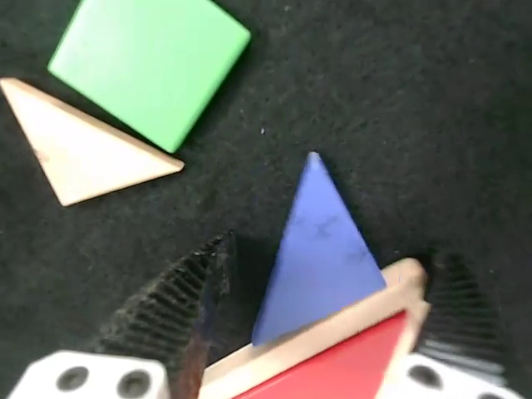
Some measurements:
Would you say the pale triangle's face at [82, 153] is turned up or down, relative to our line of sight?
down
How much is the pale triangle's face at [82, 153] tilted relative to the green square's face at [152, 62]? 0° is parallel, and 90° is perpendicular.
2 deg
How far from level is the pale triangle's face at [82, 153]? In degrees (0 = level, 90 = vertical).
2 deg
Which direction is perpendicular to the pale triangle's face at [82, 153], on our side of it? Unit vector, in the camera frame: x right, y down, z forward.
x=0.01, y=0.38, z=-0.93
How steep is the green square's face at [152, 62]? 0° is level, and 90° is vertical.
1 deg
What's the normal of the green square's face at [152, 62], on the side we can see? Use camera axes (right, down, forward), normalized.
x=0.02, y=0.40, z=-0.92
